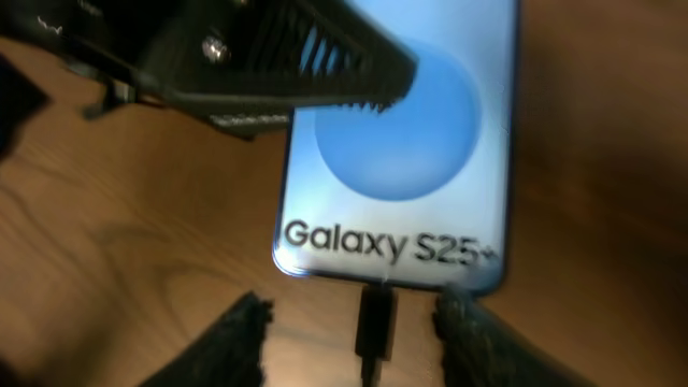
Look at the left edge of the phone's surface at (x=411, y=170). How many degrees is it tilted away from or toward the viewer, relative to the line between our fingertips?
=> Away from the viewer by 13°.
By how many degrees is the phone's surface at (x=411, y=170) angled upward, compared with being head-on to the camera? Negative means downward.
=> 12
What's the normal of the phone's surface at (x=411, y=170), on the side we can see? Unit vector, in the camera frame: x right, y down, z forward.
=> [-0.22, -0.14, -0.97]
